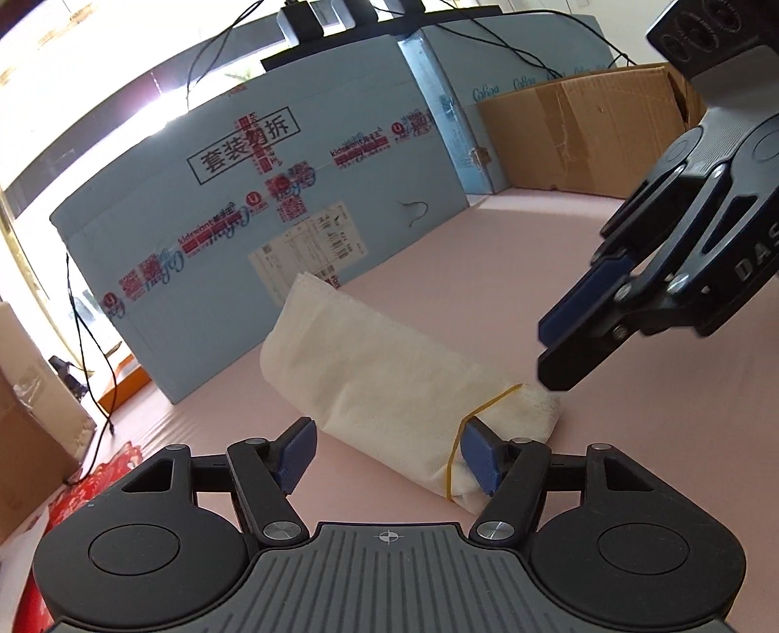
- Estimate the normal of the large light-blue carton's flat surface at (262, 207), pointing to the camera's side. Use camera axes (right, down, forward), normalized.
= x=0.44, y=0.22, z=-0.87
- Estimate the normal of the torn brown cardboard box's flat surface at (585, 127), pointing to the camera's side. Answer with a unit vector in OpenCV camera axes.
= x=-0.83, y=0.55, z=-0.11
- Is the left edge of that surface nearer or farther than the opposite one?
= farther
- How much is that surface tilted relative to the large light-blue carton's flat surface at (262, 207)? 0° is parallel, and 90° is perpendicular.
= 81 degrees
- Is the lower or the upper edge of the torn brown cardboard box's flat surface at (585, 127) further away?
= the lower edge
